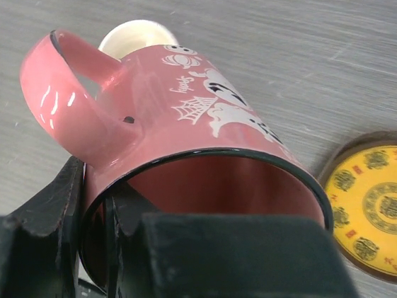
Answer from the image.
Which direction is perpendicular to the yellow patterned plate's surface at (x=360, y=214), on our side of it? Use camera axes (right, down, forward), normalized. x=0.08, y=-0.07, z=-0.99
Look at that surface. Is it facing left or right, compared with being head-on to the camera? right
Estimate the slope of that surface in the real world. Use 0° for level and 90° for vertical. 10 degrees
